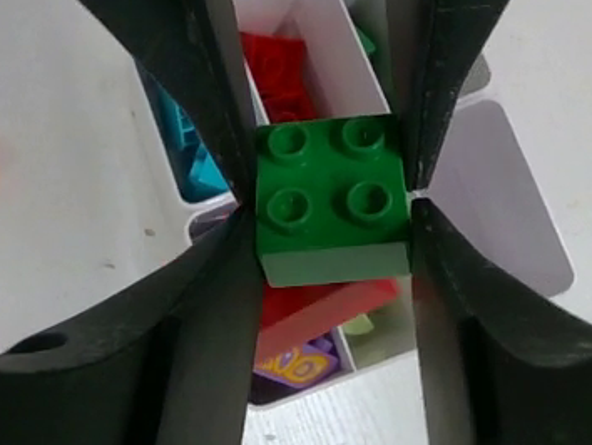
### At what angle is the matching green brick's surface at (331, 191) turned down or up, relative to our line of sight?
24 deg up

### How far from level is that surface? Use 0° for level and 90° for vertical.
24 deg

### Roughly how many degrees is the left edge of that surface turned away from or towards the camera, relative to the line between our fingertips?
3 deg away from the camera

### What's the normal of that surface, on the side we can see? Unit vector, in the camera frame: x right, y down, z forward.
(-0.15, -0.36, -0.92)

